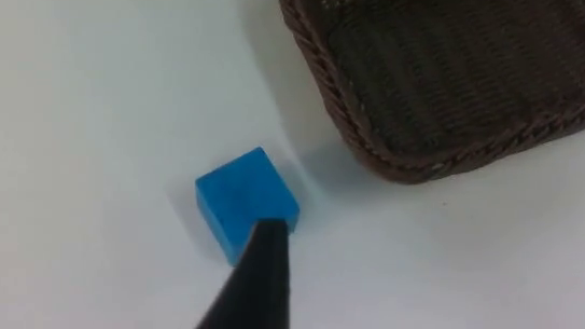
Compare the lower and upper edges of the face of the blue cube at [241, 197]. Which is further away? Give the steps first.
Normal (right, down, forward): x=0.07, y=-0.38, z=-0.92
Result: the upper edge

